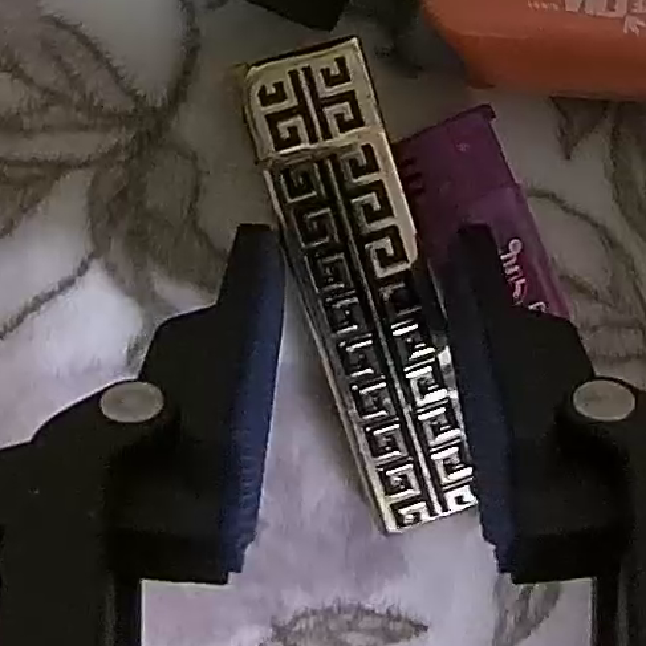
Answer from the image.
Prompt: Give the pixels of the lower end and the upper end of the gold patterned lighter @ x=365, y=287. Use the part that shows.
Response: x=430, y=522 and x=303, y=50

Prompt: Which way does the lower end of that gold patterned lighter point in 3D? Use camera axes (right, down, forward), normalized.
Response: (0.25, 0.95, 0.20)

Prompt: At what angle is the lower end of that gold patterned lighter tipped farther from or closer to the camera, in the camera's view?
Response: Farther from the camera by 11 deg.

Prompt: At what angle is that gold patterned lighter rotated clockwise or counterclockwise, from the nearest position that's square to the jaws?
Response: Counterclockwise by 16 deg.

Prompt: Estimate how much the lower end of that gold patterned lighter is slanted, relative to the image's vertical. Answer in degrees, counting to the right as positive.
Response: 15

